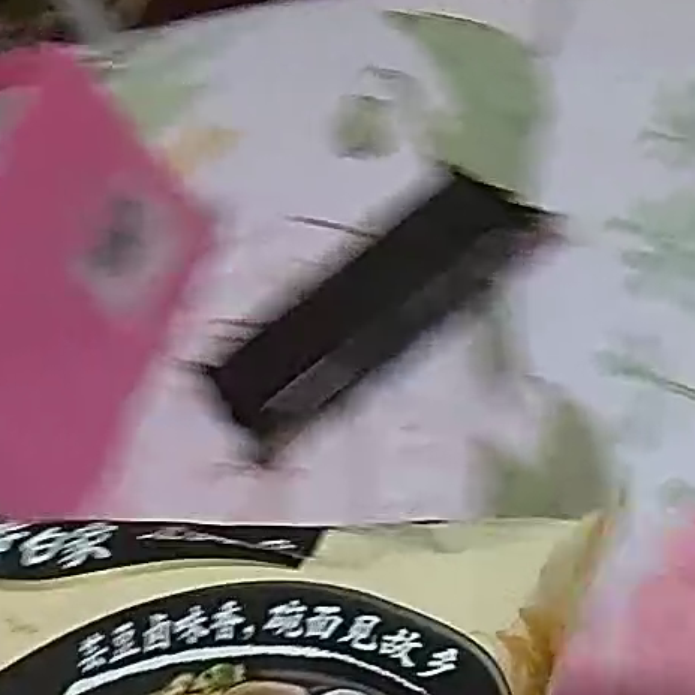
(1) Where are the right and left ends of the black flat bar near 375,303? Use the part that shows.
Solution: 520,184 and 232,426
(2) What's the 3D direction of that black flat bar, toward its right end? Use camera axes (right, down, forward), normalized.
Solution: (0.75, -0.65, 0.11)
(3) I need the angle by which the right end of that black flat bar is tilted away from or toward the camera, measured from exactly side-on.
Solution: Away by 9 deg.
